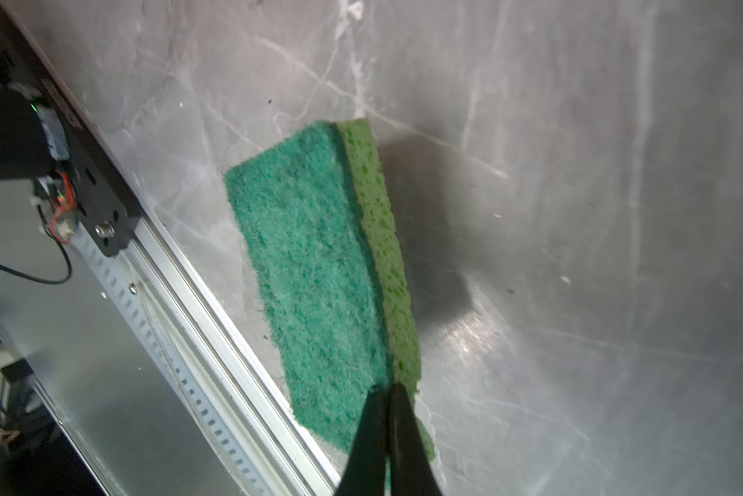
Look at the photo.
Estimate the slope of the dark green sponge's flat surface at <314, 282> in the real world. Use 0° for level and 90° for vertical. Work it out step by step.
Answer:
Normal (right, down, forward): [-0.57, 0.26, -0.78]
Up: [-0.43, 0.30, -0.85]
Result: 9 deg
